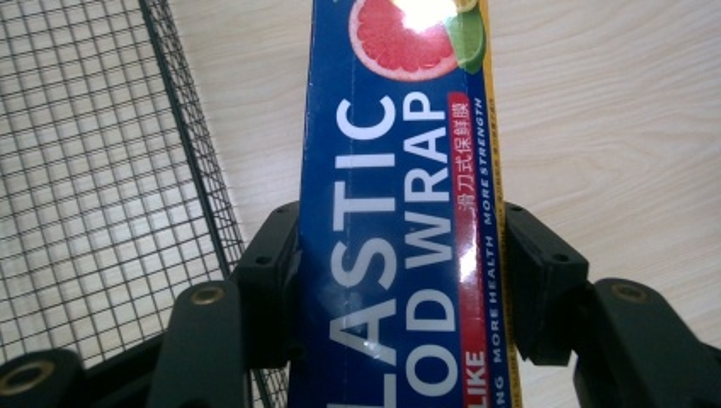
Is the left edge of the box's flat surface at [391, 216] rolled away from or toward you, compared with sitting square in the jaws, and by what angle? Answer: 5 degrees away from me.
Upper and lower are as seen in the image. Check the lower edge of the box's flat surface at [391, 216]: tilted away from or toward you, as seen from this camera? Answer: Toward me.
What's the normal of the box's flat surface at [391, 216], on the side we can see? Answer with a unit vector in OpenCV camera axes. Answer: [-0.08, -0.27, -0.96]
